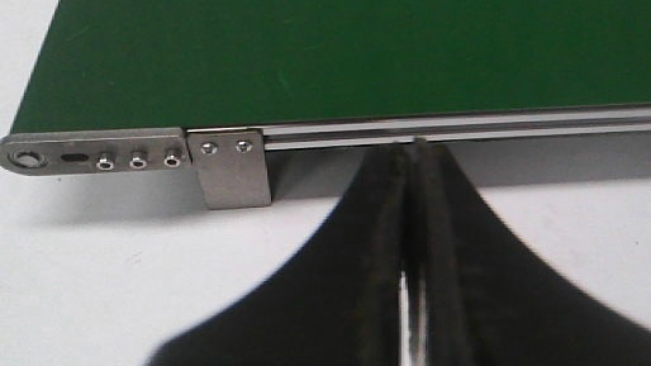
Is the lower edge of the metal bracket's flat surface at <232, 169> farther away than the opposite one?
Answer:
Yes
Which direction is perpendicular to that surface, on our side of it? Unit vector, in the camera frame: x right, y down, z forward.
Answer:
[0.05, 0.86, -0.51]
